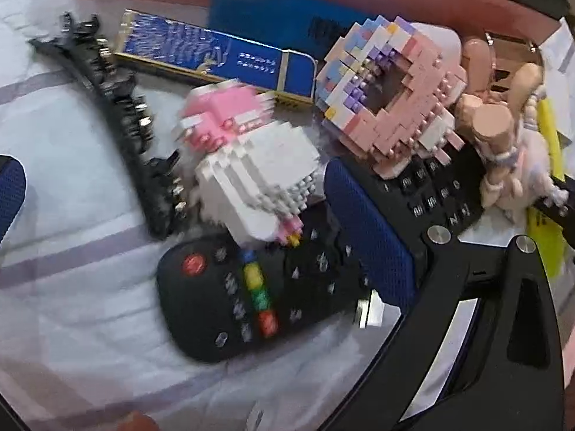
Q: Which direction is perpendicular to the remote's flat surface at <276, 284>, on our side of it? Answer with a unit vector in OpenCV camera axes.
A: (0.34, -0.10, -0.94)
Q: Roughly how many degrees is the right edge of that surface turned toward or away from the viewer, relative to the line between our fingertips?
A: 1 degree away from the viewer
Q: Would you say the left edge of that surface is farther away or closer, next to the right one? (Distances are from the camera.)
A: closer
